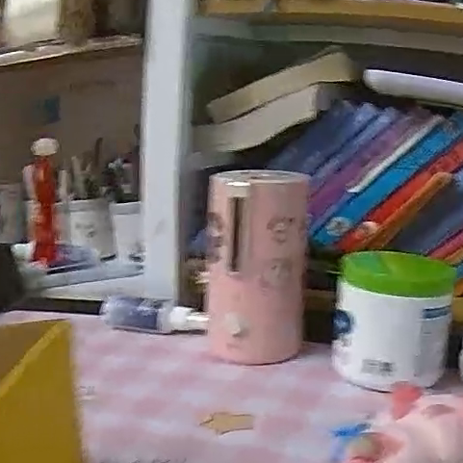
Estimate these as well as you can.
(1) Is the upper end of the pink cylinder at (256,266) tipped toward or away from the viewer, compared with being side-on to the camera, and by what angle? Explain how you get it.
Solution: Ends: upper (257,170); lower (256,364)
Axis, lower to upper (right, down, forward): x=-0.02, y=-0.98, z=-0.19
Result: toward by 14°
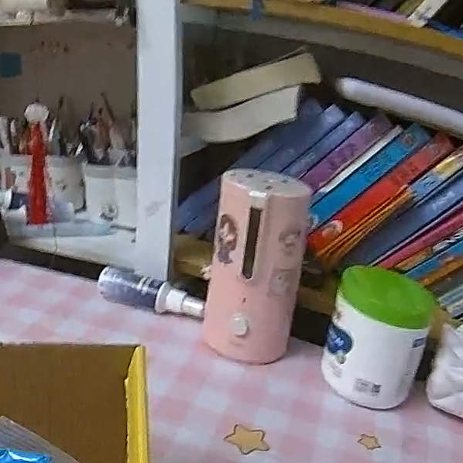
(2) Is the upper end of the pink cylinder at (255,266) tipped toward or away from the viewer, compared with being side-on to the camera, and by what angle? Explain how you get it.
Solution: Ends: upper (264,171); lower (240,361)
Axis, lower to upper (right, down, forward): x=0.11, y=-0.94, z=-0.31
Result: toward by 22°
